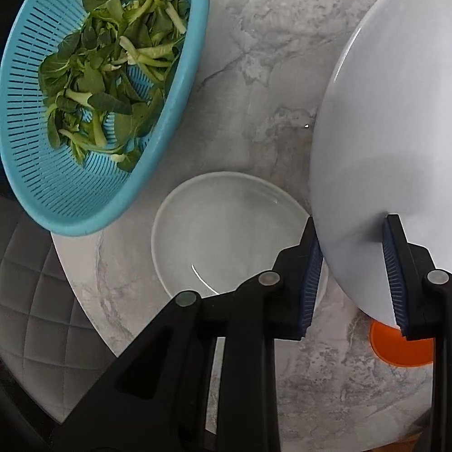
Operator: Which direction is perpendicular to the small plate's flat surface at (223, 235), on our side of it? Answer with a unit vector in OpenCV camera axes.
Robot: x=-0.26, y=0.27, z=-0.93
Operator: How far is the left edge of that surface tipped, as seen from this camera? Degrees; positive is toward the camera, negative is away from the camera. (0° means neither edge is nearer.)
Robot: -16
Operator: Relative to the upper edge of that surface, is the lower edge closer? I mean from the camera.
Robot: no
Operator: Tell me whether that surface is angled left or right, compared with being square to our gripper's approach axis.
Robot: right
